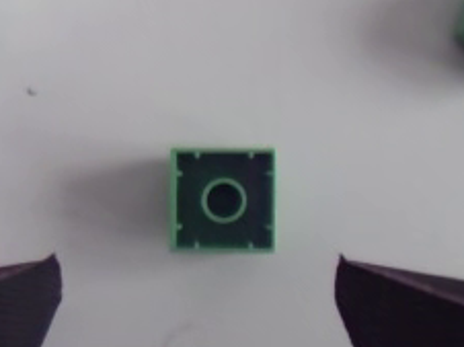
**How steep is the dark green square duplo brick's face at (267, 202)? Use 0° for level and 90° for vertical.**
3 deg

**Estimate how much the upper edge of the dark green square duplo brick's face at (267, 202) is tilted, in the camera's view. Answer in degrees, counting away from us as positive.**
-4

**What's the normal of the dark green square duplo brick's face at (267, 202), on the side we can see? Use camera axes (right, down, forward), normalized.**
(0.01, 0.01, -1.00)

